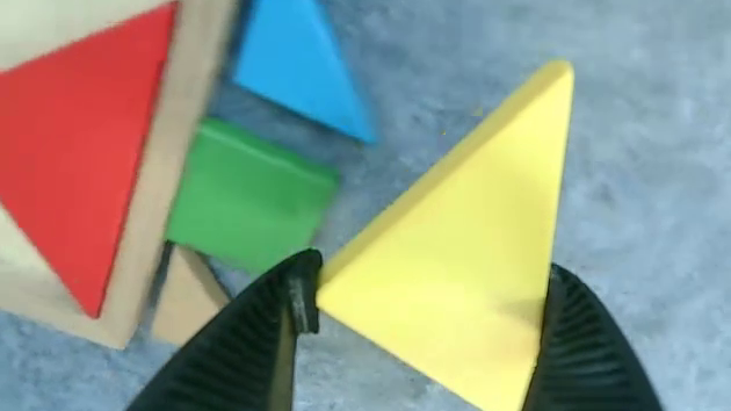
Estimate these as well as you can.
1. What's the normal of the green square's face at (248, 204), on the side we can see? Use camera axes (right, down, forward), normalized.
x=-0.10, y=0.47, z=-0.88
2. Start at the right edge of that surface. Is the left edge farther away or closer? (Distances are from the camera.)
farther away
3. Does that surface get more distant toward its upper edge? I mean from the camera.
no
